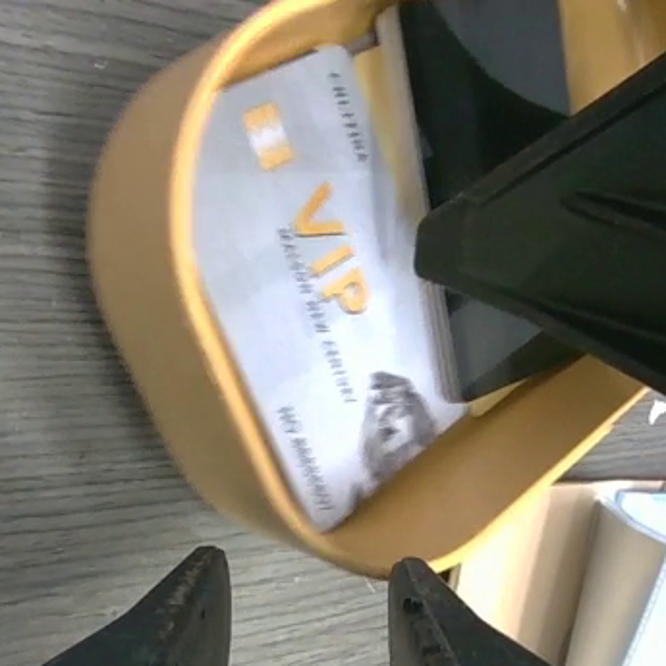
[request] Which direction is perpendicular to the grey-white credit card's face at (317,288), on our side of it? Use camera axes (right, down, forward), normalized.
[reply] (0.63, 0.00, -0.78)
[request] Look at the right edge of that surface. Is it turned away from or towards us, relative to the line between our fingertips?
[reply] away
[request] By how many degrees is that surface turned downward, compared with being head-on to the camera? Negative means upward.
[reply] -3
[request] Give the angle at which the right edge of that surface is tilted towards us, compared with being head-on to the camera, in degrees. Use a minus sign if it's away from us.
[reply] -38
